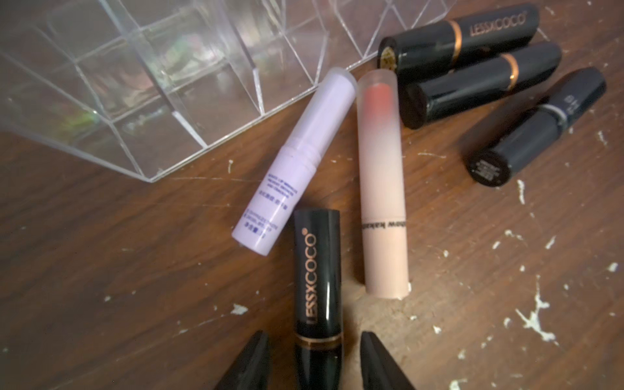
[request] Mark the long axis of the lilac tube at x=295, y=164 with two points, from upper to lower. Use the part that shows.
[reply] x=348, y=71 and x=248, y=247
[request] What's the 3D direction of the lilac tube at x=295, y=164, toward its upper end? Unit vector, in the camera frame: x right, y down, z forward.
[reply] [0.48, -0.84, 0.23]
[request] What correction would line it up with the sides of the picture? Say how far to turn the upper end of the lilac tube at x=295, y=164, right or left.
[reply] Turn it 29 degrees left
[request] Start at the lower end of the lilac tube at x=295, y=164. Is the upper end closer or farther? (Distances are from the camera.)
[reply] Farther
